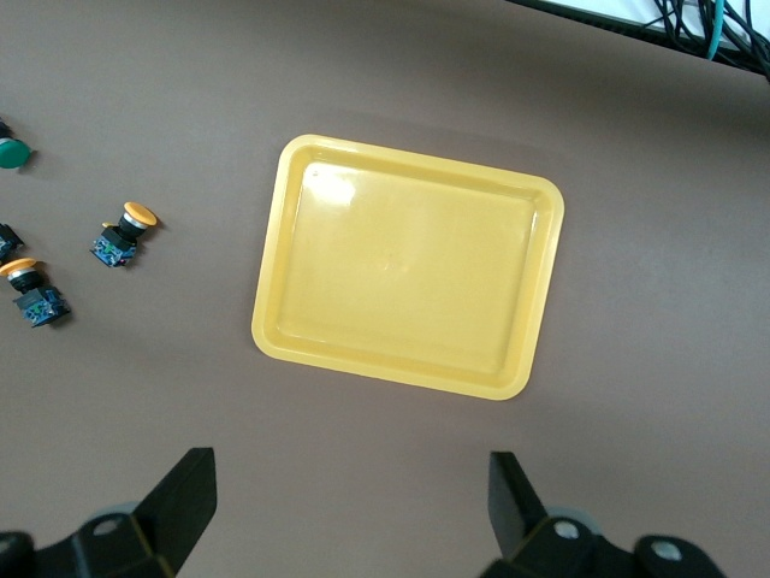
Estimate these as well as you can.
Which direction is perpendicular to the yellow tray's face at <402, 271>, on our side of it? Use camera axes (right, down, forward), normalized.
[-0.02, 0.07, -1.00]
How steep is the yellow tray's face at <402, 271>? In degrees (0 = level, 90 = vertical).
1 degree.
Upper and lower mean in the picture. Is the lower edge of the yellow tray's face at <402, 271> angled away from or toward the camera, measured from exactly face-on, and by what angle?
2 degrees away.
